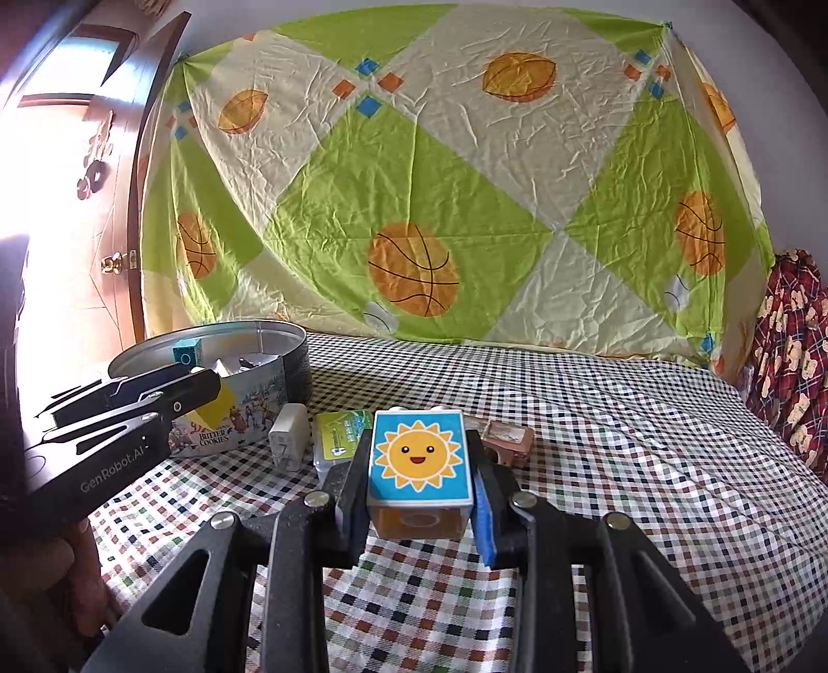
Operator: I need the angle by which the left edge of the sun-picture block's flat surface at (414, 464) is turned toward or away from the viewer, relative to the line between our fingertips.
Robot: Away by 1°
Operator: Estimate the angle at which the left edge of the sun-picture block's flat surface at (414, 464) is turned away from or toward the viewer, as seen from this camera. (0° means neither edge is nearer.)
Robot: Away by 2°
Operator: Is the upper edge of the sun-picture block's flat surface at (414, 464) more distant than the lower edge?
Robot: Yep
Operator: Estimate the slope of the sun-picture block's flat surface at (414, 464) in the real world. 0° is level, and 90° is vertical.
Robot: 20°
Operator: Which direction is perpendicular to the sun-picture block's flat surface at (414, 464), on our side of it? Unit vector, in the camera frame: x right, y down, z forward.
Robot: x=-0.03, y=-0.82, z=-0.57
